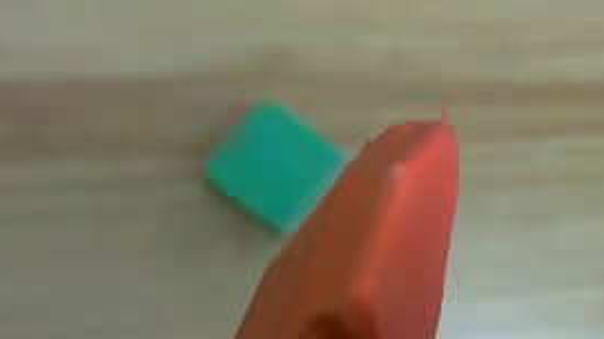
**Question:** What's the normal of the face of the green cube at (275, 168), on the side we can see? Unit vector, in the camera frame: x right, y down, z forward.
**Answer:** x=0.02, y=-0.18, z=-0.98

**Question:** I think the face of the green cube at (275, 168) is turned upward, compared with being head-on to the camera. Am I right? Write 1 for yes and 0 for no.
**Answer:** 1

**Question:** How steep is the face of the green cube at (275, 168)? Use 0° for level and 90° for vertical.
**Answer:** 2°

